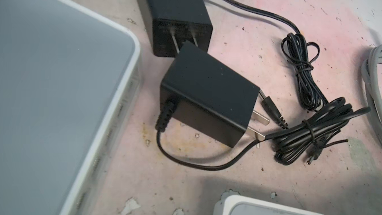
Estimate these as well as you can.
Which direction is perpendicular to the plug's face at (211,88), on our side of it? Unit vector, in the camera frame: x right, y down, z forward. x=0.15, y=-0.52, z=-0.84
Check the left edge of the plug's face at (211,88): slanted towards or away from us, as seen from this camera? towards
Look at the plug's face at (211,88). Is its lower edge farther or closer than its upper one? closer
